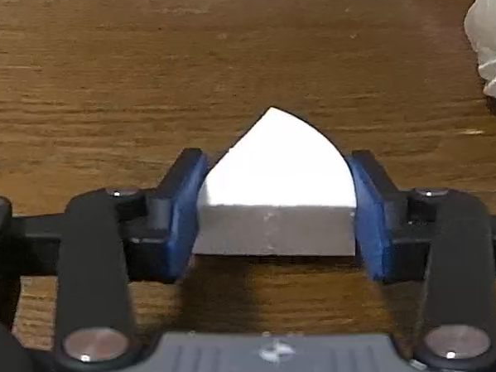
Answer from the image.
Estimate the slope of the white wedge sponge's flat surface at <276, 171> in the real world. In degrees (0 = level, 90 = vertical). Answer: 6°
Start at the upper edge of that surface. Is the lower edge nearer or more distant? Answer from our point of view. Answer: nearer
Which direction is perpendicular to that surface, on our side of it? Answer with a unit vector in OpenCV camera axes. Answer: [-0.01, -0.76, -0.65]
